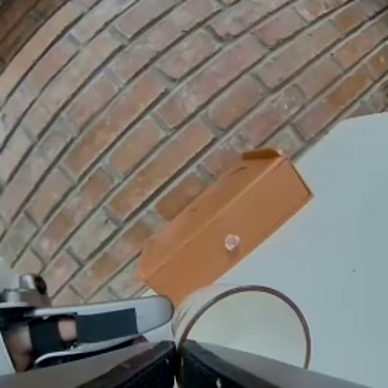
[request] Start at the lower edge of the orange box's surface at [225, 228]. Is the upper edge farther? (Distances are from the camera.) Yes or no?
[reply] No.
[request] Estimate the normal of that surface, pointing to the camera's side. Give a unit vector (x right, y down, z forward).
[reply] x=0.07, y=0.10, z=-0.99
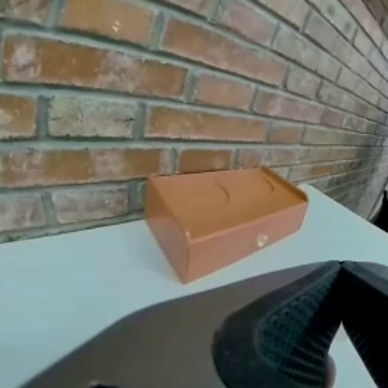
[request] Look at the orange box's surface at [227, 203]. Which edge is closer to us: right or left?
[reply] Left.
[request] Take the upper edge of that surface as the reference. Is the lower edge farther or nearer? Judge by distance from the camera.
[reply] Nearer.
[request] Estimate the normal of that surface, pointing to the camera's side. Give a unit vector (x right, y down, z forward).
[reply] x=0.15, y=-0.83, z=-0.54
